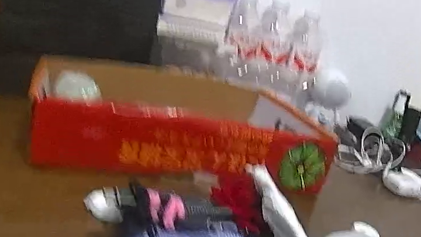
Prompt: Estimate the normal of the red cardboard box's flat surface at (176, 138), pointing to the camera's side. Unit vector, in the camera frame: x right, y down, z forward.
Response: [0.29, 0.34, -0.89]

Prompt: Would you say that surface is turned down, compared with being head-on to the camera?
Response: Yes.

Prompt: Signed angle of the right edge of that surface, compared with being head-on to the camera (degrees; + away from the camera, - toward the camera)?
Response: 14

